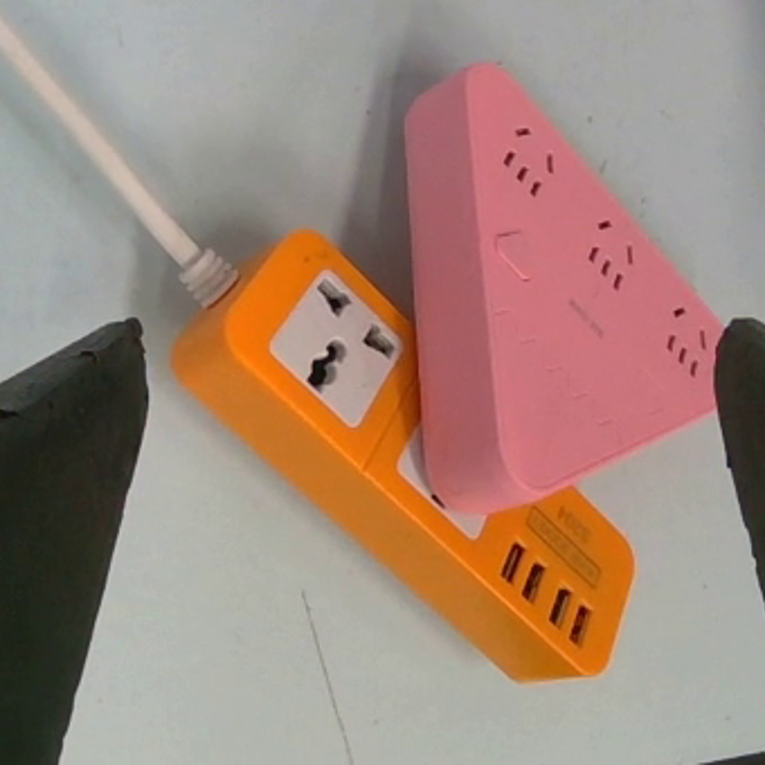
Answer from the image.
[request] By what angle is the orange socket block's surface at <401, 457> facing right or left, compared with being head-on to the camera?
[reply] 38° right
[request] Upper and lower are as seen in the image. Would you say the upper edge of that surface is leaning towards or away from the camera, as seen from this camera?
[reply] away from the camera
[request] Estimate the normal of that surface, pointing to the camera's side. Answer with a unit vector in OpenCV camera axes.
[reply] x=0.59, y=-0.22, z=-0.78
